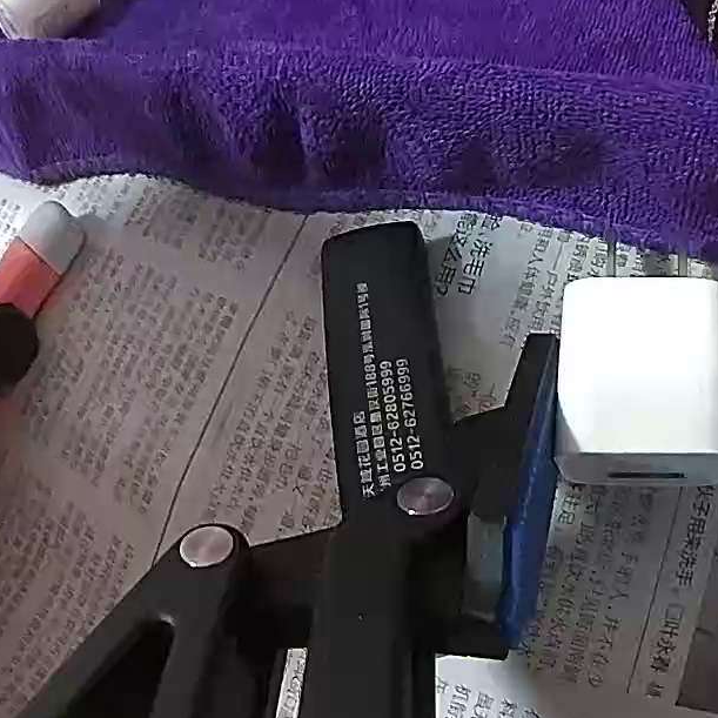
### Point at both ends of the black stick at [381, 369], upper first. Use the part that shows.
[379, 220] and [391, 517]

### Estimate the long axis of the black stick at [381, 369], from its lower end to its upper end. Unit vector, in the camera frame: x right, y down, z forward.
[0.00, -0.91, 0.41]

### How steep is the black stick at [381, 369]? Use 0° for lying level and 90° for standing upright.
4°.

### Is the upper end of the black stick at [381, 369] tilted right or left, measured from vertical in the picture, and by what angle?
2° left.

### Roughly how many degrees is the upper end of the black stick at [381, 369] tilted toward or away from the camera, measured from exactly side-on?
25° away from the camera.

